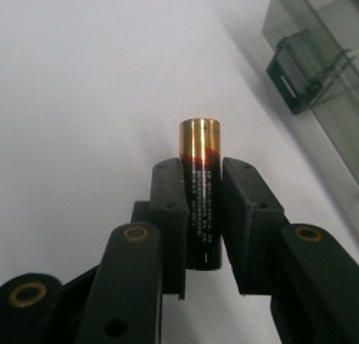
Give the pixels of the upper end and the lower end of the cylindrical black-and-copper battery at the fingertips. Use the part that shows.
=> (198, 119) and (206, 270)
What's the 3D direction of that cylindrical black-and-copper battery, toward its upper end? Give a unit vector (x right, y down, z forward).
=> x=-0.05, y=-1.00, z=0.01
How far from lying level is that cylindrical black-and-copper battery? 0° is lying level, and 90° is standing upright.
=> 13 degrees
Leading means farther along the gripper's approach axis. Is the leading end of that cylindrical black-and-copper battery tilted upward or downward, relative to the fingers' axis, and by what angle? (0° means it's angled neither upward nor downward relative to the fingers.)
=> up by 71 degrees
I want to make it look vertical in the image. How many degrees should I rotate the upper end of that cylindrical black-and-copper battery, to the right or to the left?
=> turn it right by 3 degrees
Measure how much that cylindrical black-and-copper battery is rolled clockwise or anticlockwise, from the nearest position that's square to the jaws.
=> anticlockwise by 3 degrees
